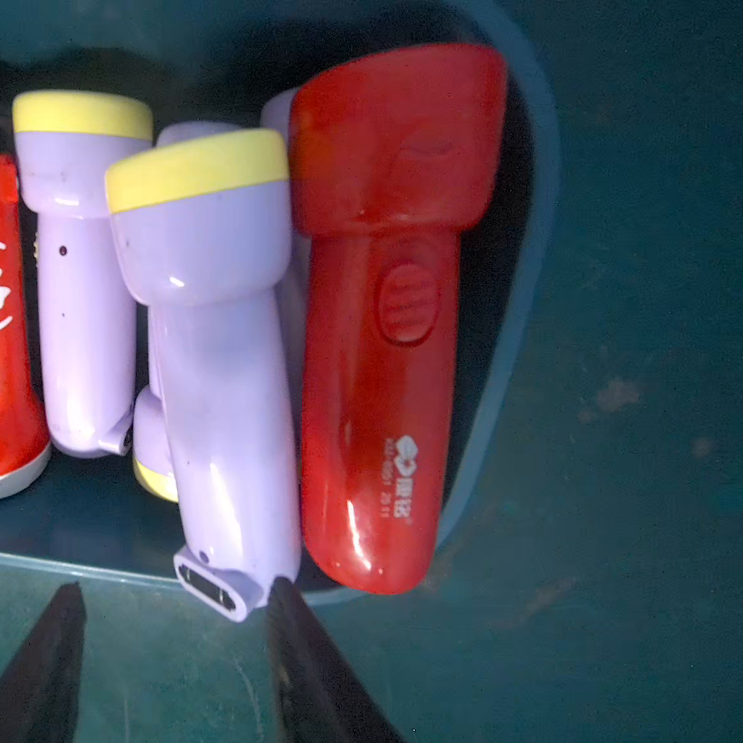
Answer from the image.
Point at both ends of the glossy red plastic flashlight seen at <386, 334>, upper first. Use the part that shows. <402, 48> and <370, 591>
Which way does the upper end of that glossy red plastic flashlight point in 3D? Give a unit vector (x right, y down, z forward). [0.05, -0.96, -0.26]
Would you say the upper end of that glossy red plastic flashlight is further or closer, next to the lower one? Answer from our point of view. closer
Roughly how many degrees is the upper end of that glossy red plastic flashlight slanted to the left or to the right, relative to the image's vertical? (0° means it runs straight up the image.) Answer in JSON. {"direction": "right", "degrees": 3}
